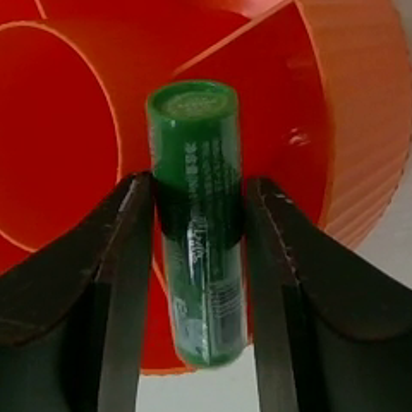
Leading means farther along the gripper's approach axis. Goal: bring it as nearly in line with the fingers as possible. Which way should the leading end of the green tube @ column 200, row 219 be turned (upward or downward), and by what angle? Turn it downward by 64 deg.
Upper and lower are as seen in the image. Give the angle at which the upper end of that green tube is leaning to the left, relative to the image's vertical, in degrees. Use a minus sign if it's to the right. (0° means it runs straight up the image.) 4
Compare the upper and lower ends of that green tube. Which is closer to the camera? The upper end.
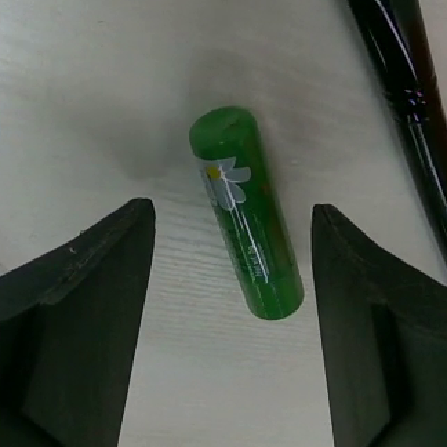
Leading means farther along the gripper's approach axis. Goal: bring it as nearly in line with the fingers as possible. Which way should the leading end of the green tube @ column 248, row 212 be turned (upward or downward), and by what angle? Turn it downward by 71 deg.
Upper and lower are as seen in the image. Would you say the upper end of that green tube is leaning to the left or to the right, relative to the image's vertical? To the left.
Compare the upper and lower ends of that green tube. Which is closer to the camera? The upper end.
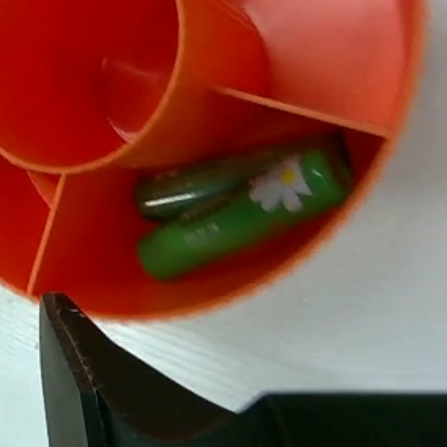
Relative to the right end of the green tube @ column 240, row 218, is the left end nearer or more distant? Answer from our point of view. More distant.
